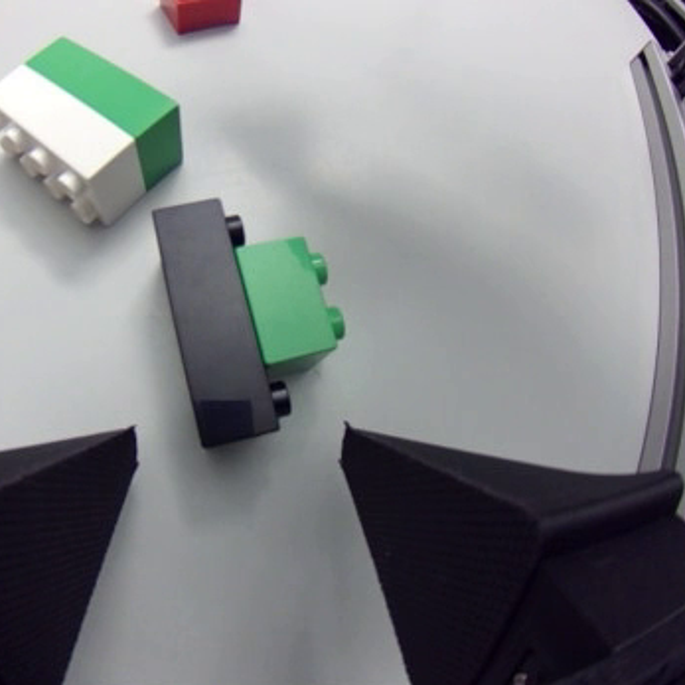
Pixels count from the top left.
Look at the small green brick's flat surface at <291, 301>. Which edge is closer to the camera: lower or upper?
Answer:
lower
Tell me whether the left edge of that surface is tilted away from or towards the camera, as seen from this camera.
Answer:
towards
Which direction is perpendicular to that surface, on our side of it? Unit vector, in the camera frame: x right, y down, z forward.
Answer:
[0.28, -0.23, -0.93]
